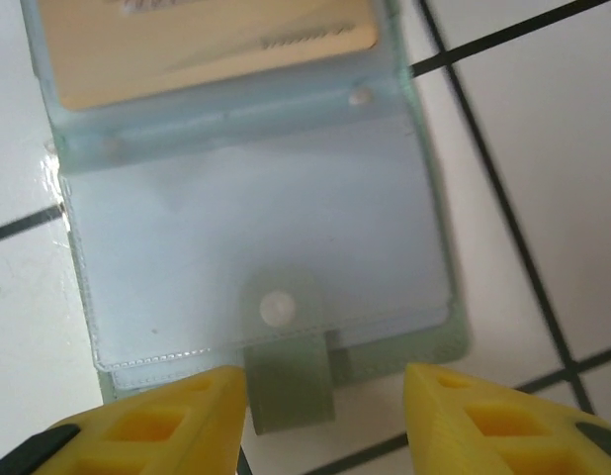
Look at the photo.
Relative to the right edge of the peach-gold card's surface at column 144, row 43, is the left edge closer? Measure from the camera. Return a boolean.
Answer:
False
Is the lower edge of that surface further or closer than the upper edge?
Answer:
Closer.
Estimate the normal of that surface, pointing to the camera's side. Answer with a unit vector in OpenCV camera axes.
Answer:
x=-0.09, y=-0.15, z=-0.98
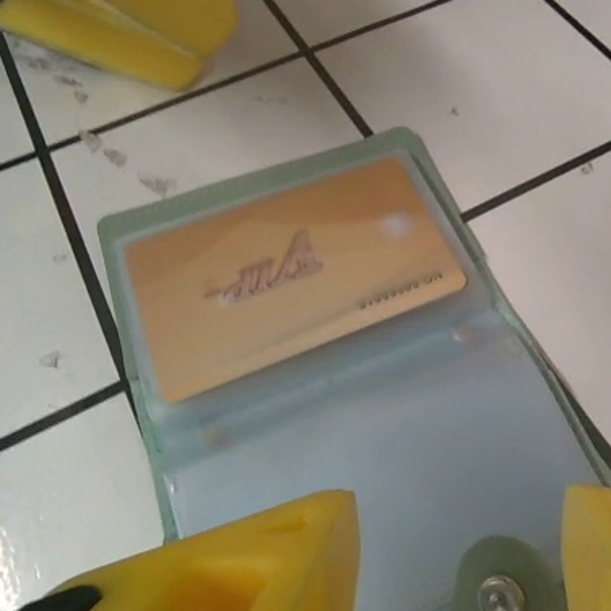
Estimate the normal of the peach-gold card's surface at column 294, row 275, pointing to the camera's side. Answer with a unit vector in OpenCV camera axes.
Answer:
x=-0.16, y=-0.51, z=-0.85
